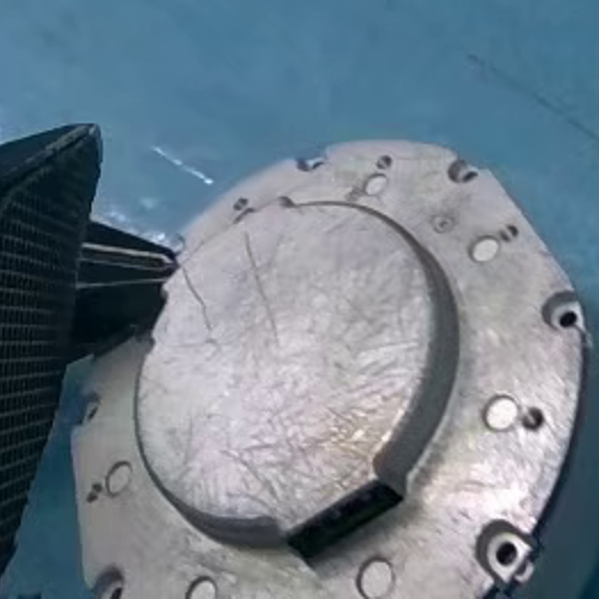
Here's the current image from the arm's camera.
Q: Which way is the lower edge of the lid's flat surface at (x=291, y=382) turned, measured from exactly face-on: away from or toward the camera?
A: Toward the camera
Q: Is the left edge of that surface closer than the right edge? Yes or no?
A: No
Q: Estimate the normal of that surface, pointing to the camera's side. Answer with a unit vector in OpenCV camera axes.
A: (-0.44, -0.44, -0.79)
